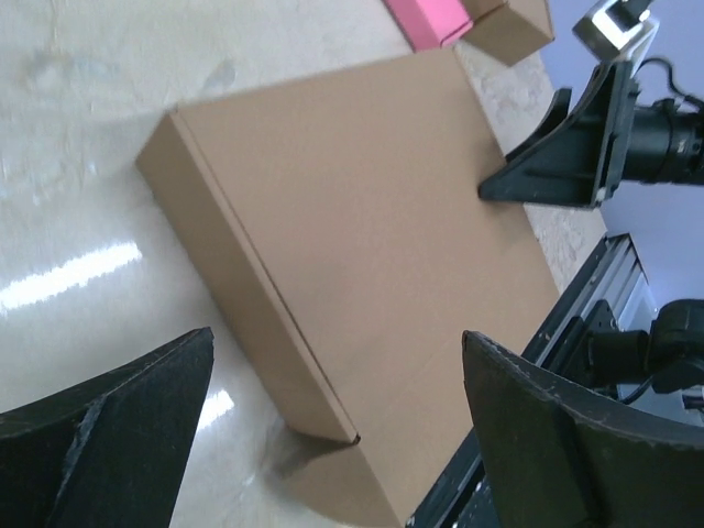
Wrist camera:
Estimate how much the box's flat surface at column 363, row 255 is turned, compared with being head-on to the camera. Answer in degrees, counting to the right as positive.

40

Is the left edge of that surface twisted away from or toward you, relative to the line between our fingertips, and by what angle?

Toward by 38 degrees

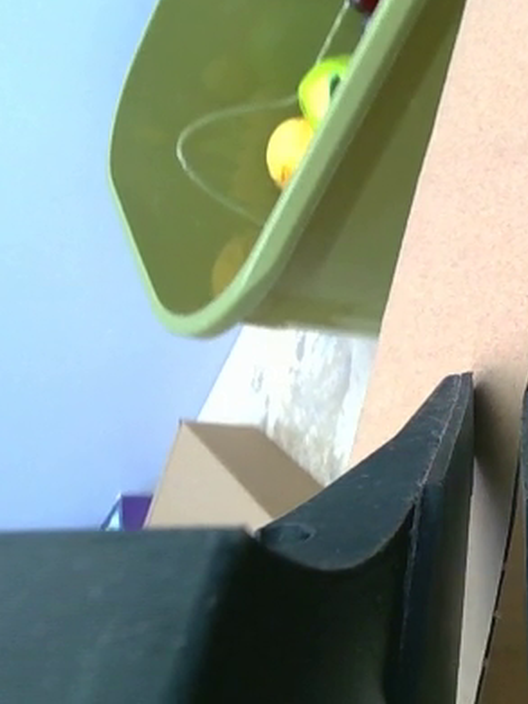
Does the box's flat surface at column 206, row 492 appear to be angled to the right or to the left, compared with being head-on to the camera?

Left

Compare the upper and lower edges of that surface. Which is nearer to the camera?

Lower

